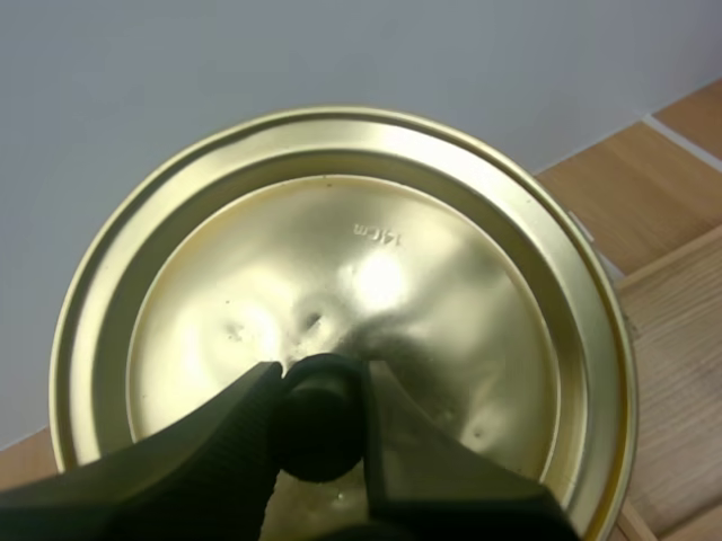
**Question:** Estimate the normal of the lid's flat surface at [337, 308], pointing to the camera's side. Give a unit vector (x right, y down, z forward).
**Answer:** [-0.09, -0.05, -0.99]

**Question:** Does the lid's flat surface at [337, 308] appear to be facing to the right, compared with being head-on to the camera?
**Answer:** no

